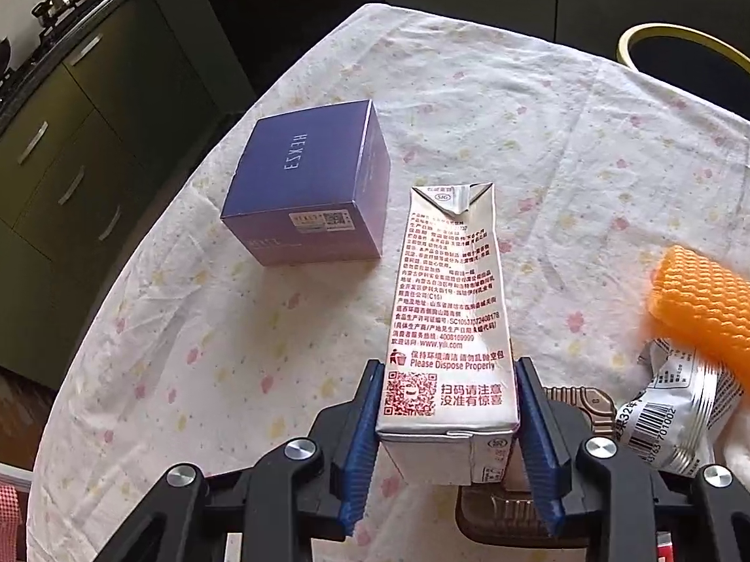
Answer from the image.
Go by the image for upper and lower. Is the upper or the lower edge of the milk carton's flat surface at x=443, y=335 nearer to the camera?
The lower edge
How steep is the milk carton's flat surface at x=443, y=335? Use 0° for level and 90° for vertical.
19°
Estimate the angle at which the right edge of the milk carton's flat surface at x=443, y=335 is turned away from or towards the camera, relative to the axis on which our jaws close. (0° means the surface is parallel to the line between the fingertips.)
0°
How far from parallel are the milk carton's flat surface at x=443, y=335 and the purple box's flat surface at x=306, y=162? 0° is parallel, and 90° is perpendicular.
19°
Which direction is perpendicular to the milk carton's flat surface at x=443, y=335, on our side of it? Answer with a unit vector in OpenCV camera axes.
(-0.11, -0.70, -0.71)
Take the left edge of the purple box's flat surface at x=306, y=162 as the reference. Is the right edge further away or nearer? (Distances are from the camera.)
Nearer
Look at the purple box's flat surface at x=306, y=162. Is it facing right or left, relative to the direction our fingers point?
Left
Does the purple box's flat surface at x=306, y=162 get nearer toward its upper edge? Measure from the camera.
No
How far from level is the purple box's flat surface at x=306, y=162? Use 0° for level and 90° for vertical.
1°
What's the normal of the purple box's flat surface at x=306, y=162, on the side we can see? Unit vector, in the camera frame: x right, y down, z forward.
(-0.24, -0.44, -0.87)
